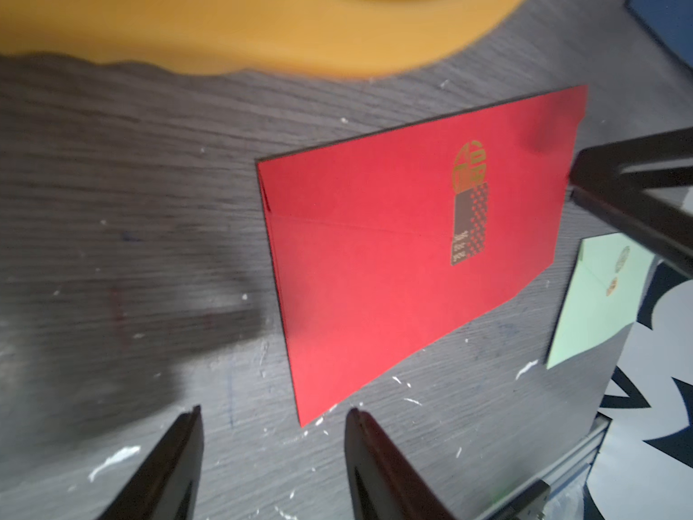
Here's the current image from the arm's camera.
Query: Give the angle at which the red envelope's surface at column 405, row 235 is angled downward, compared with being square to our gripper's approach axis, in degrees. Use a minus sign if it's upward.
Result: -9
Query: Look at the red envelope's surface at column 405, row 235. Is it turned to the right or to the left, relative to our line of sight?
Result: Right.
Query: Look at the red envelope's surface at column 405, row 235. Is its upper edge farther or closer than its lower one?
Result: Closer.
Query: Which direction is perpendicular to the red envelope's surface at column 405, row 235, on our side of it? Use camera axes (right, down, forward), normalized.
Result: x=0.66, y=0.27, z=-0.71
